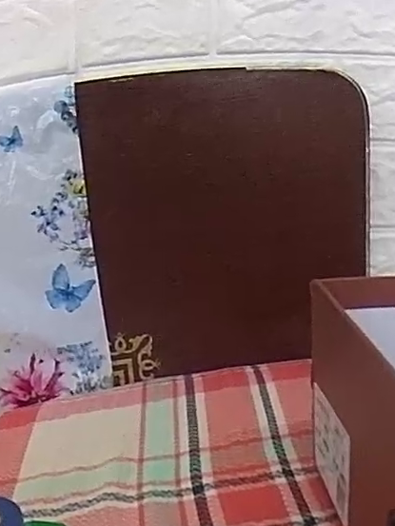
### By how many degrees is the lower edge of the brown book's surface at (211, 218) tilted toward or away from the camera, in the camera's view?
away by 4 degrees

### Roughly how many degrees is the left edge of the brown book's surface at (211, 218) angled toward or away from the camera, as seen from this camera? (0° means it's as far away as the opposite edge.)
toward by 6 degrees

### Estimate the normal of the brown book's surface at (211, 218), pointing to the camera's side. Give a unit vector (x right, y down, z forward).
[0.08, 0.13, -0.99]

